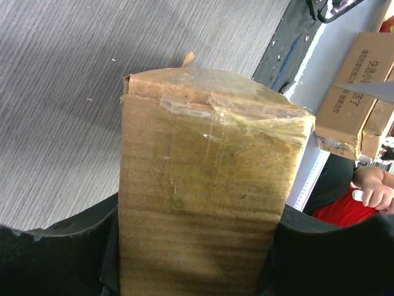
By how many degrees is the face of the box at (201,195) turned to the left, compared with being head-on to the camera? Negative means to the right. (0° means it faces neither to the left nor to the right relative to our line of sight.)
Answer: -3
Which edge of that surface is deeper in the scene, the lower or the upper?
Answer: lower
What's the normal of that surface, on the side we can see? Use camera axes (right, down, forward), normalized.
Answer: (0.03, 0.29, -0.96)
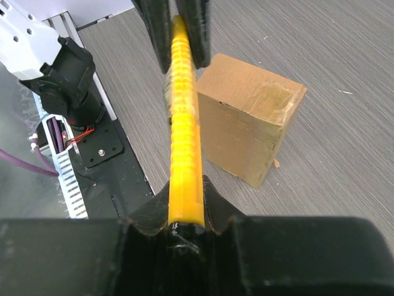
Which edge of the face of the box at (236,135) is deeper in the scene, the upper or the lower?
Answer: lower
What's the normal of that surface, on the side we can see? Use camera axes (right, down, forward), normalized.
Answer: (-0.51, 0.80, -0.33)
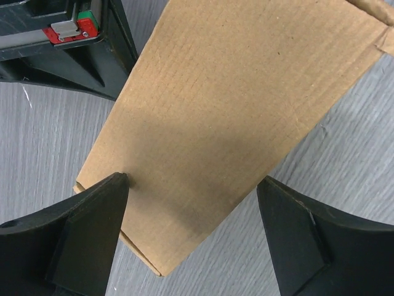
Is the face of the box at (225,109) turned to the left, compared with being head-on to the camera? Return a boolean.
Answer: true
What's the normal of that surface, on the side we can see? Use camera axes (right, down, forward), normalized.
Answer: (-0.37, 0.27, -0.89)
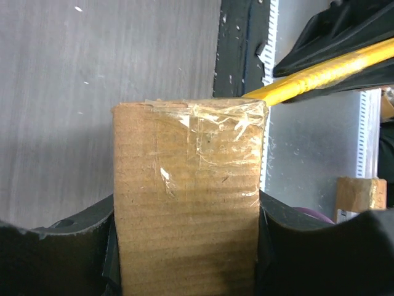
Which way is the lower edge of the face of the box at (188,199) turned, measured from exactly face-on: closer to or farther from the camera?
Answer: farther
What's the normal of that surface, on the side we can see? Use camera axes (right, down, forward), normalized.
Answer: (0.14, 0.07, -0.99)
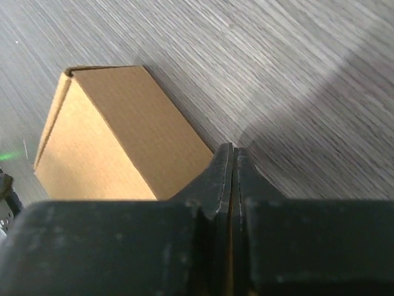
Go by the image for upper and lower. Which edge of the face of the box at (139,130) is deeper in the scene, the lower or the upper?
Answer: upper
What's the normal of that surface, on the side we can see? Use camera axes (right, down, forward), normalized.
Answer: (0.47, -0.56, -0.68)
